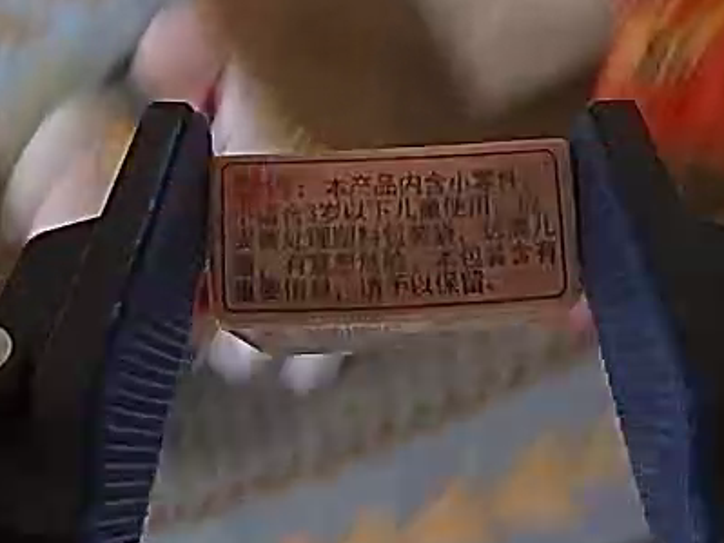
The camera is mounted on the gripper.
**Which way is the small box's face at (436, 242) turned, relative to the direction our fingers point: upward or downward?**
Up.

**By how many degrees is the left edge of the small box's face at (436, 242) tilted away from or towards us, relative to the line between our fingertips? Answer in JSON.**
{"direction": "away", "degrees": 3}

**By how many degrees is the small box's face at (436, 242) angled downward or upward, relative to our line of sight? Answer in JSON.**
{"direction": "up", "degrees": 3}

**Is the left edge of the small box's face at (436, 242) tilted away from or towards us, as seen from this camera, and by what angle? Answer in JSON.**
{"direction": "none", "degrees": 0}

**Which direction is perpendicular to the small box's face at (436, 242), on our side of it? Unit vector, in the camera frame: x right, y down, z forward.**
[-0.06, -0.03, -1.00]

